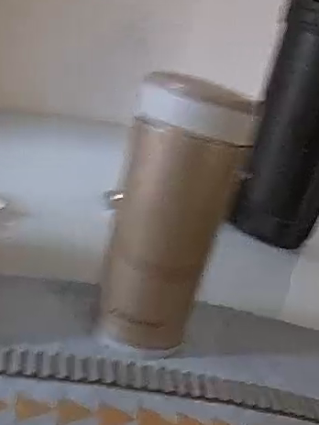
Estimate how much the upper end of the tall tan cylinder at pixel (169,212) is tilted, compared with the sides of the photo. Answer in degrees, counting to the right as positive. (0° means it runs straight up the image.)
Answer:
15
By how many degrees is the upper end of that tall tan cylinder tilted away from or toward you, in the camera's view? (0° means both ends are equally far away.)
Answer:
21 deg toward me
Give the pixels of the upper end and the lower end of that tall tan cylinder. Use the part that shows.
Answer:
(203,80) and (133,346)
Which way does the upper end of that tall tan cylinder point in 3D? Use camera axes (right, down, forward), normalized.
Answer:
(0.24, -0.91, -0.34)
